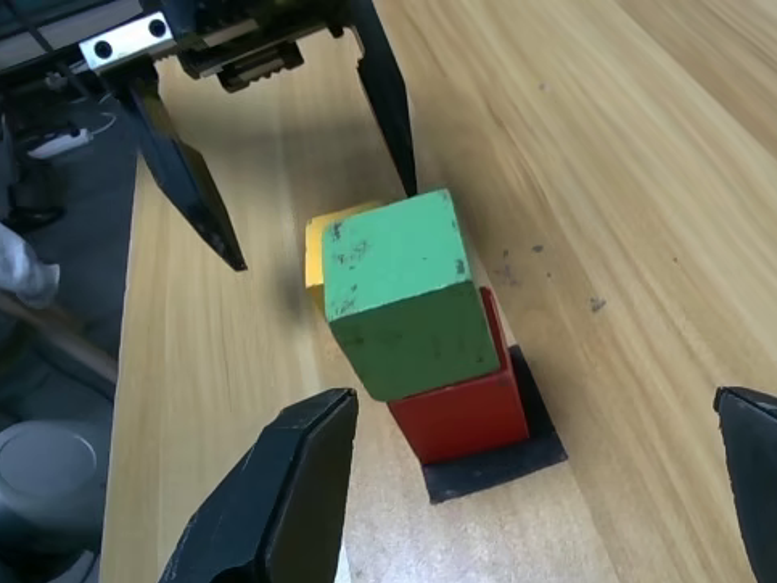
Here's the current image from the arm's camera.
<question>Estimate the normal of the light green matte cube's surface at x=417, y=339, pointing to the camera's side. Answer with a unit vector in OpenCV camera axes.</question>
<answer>[0.10, 0.65, -0.76]</answer>
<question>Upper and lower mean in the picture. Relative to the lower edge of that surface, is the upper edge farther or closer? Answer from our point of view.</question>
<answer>Closer</answer>
